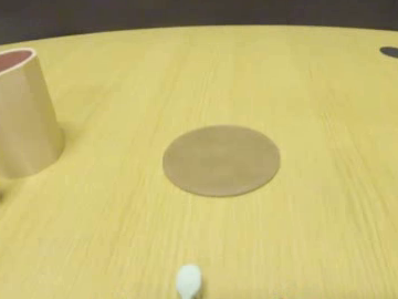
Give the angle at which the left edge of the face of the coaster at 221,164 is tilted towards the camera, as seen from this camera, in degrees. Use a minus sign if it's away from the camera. -1
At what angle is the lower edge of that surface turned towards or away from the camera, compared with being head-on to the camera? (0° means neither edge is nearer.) 51 degrees towards
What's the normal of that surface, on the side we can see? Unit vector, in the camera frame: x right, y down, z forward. (-0.05, -0.81, -0.59)
